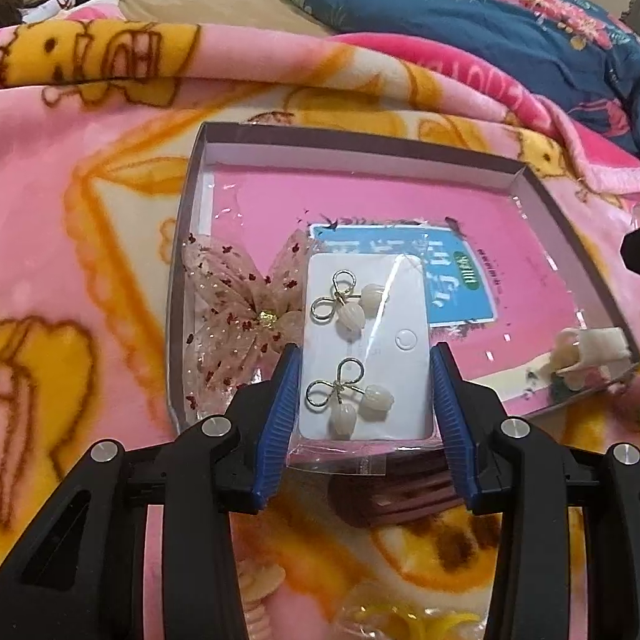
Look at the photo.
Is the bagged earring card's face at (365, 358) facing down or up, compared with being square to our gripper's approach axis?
Up
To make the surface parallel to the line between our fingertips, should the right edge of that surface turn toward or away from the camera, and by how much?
Turn it toward the camera by 1 degree
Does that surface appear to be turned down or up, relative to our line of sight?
Up
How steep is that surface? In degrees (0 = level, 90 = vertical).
19 degrees
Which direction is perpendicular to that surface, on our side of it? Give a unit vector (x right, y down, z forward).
x=-0.08, y=-0.33, z=-0.94
